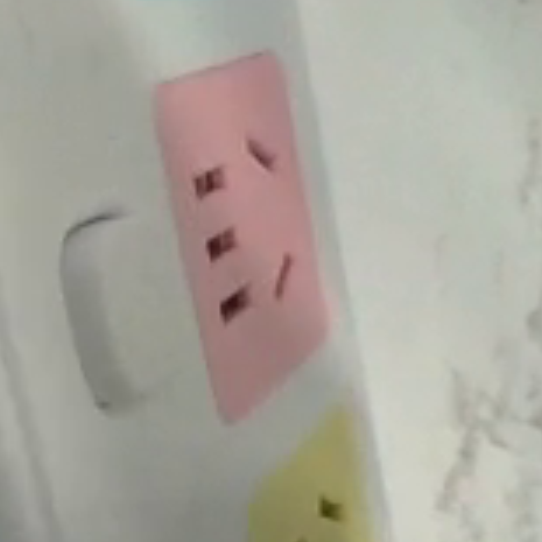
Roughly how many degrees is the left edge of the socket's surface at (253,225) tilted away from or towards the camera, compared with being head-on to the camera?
61° towards
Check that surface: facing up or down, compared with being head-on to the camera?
up
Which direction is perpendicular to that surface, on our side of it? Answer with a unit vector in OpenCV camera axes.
(0.87, -0.11, -0.48)
